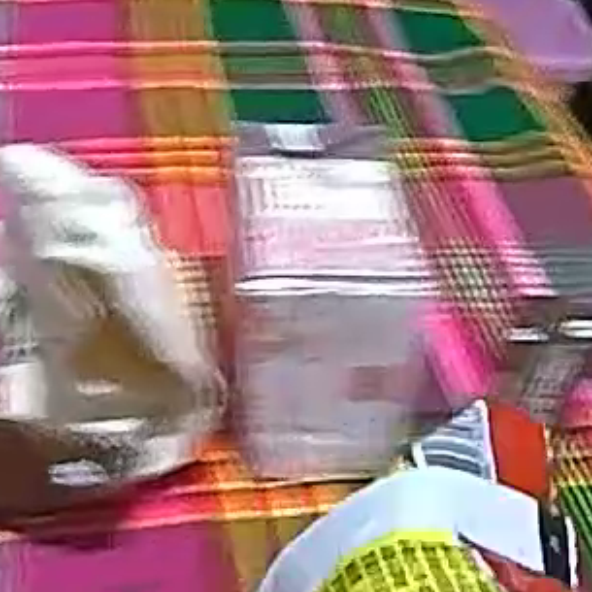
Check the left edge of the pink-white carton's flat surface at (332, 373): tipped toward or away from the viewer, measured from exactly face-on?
toward the viewer

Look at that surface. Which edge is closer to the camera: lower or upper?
the upper edge

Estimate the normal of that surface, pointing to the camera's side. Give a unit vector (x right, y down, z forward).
(0.10, 0.55, -0.83)

